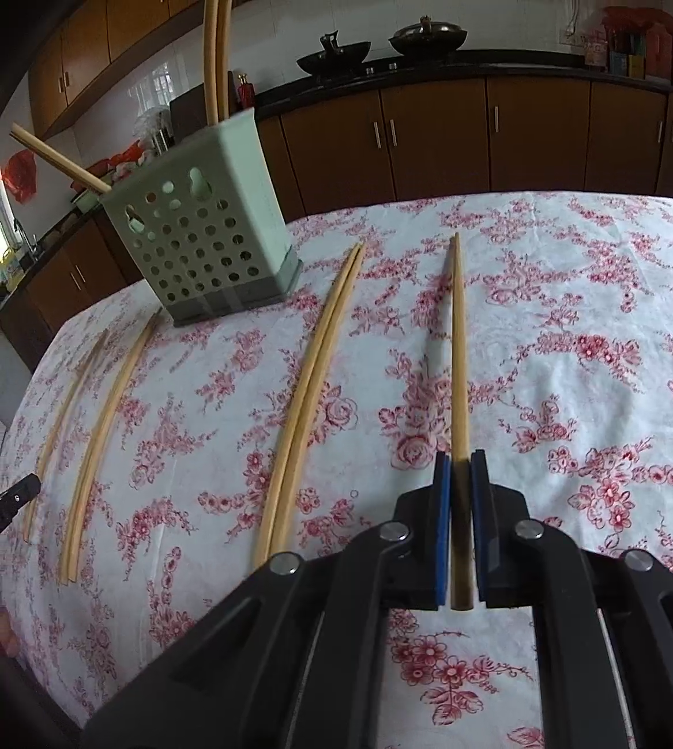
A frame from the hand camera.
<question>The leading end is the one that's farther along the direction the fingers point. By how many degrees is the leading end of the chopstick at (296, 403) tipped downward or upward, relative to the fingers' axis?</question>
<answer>36 degrees upward.</answer>
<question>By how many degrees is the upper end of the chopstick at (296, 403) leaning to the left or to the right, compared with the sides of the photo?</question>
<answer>16 degrees to the right.</answer>
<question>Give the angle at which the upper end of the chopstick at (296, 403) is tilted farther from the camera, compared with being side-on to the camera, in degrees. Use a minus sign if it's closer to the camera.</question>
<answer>40</answer>
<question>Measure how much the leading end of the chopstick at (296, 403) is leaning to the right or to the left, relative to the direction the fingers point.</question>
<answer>1 degree to the left.</answer>
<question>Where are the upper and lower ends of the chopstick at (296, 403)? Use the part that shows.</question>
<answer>(357, 241) and (260, 570)</answer>
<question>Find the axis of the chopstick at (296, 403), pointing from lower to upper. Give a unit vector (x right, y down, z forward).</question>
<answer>[0.21, -0.77, 0.61]</answer>
